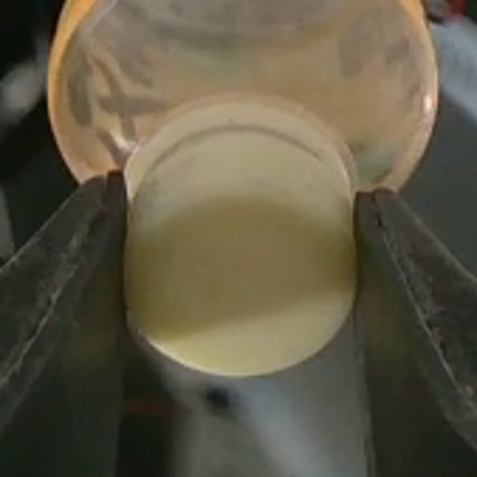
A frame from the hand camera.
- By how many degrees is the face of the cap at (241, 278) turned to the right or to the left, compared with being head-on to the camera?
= 1° to the right.
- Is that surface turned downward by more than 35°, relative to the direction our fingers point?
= No.
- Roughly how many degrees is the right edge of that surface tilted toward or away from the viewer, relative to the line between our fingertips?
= 2° away from the viewer.
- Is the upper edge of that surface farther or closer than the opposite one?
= Closer.
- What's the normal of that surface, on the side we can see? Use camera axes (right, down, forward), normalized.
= x=0.01, y=0.54, z=-0.84
